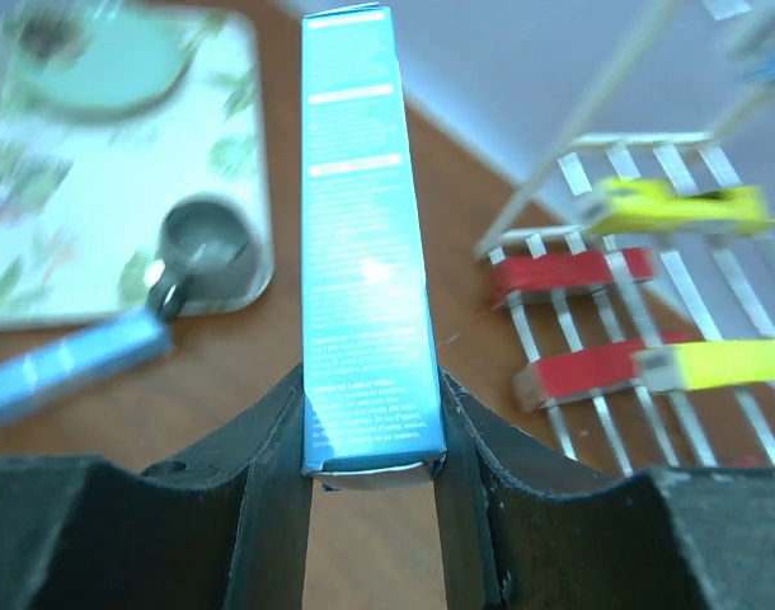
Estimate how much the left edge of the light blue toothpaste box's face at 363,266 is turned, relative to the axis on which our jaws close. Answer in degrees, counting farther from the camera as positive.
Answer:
6
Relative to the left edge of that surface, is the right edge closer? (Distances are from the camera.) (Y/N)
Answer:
Y
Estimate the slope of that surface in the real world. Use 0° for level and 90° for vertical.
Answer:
17°
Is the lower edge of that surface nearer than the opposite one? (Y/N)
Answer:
Y
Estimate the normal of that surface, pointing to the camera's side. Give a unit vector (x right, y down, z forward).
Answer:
[-0.08, -0.42, -0.91]
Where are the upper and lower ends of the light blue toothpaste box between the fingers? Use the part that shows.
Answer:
345,5 and 380,489
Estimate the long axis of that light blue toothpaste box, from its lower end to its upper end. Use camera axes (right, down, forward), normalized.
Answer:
[-0.08, -0.90, 0.42]
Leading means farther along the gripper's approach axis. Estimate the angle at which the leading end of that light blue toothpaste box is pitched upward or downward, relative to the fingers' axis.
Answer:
16° upward
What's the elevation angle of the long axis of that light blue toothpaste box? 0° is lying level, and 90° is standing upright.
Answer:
1°
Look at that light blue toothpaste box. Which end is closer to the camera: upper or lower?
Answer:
the lower end
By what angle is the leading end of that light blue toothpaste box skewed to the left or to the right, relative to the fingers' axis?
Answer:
5° to the left
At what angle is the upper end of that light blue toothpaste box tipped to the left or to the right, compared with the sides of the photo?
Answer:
4° to the left
